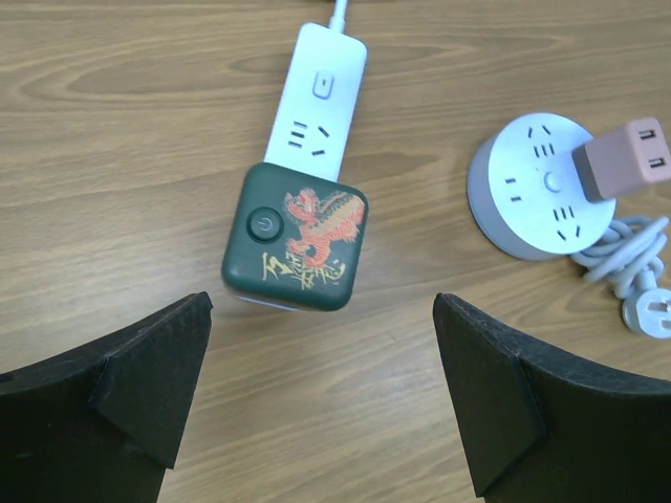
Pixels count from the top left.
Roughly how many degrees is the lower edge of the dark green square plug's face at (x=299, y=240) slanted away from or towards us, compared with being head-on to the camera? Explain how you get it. Normal (right, down, forward): (0.26, -0.13, -0.96)
Result: 9 degrees towards us
